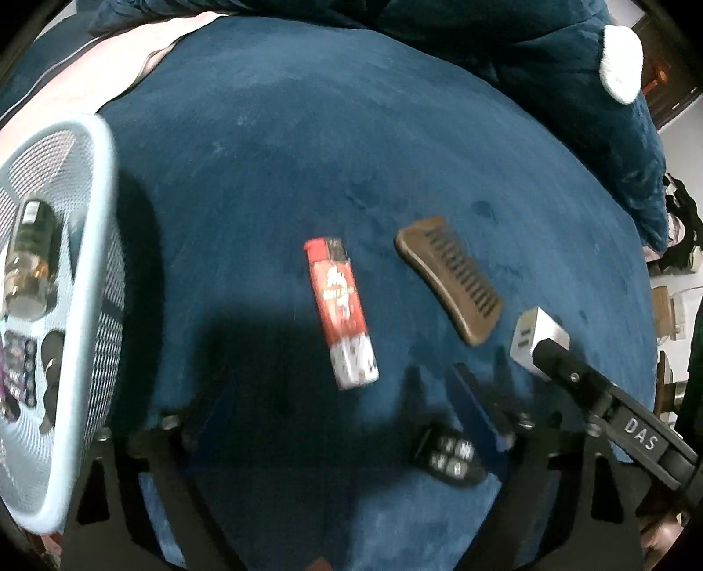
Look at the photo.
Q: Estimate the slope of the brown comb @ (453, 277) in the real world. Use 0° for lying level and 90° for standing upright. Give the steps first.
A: Ends: upper (411, 221); lower (492, 335)
Axis, lower to upper (right, down, forward): (-0.57, -0.81, 0.14)
Up: (0.23, -0.32, -0.92)
Result: 0°
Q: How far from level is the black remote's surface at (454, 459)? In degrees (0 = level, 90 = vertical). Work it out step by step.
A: Normal (right, down, forward): (0.24, -0.36, -0.90)
Up: (0.23, -0.32, -0.92)
Result: 2°
